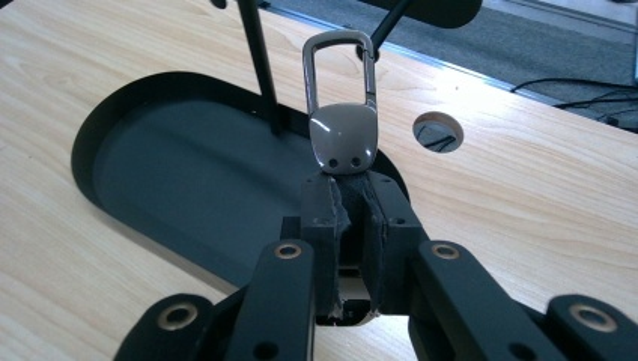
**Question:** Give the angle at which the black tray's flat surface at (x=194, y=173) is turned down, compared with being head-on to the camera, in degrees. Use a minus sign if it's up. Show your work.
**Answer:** Normal (right, down, forward): x=0.00, y=-0.45, z=-0.89
Result: -29

